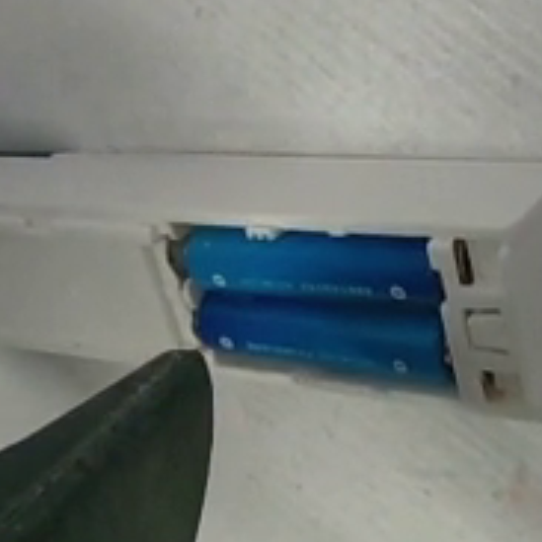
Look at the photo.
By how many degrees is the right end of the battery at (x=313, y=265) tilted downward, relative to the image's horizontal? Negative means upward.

3

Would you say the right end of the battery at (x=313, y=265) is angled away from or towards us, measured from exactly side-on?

towards us

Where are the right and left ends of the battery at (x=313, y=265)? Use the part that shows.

(x=444, y=272) and (x=177, y=258)

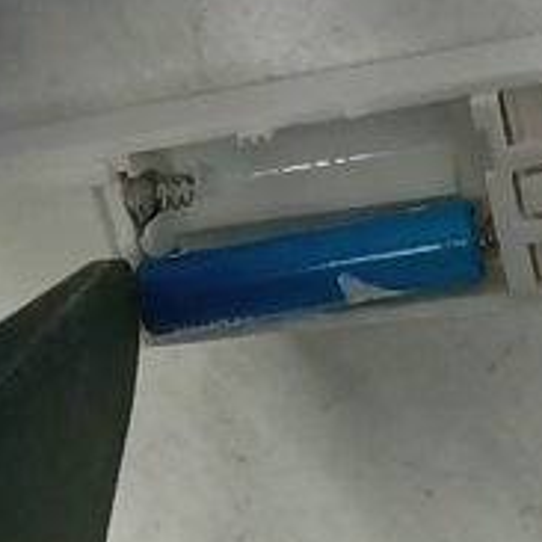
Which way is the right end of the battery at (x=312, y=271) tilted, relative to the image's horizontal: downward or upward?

upward

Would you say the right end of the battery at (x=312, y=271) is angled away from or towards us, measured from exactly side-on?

towards us

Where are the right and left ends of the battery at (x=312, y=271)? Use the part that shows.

(x=481, y=242) and (x=139, y=299)

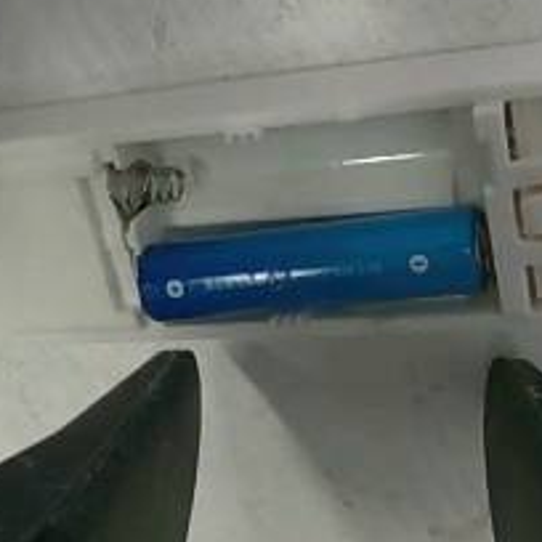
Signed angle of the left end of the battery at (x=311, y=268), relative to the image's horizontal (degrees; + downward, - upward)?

7

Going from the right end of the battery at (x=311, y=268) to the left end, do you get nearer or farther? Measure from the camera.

farther

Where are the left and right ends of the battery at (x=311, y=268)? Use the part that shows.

(x=138, y=290) and (x=482, y=247)

